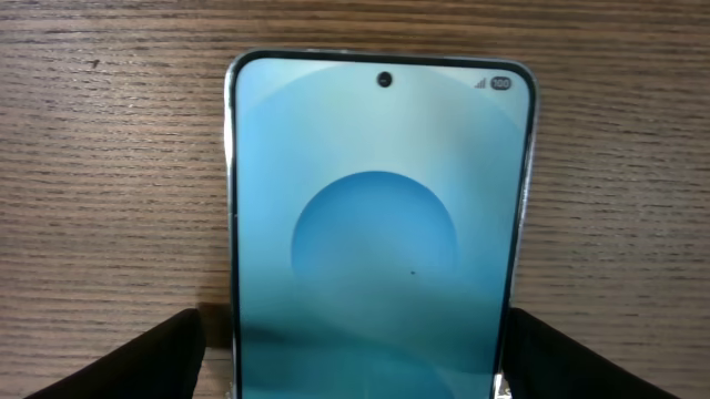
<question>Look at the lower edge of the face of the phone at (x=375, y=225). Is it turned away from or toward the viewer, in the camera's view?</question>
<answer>Away from the viewer.</answer>
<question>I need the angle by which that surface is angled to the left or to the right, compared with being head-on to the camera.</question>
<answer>To the right by 5°.</answer>
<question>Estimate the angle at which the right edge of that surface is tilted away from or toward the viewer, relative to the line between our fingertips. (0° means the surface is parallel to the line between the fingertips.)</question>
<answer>Away from the viewer by 2°.</answer>
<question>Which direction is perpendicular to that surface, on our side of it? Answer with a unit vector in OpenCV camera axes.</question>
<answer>[0.04, 0.18, -0.98]</answer>
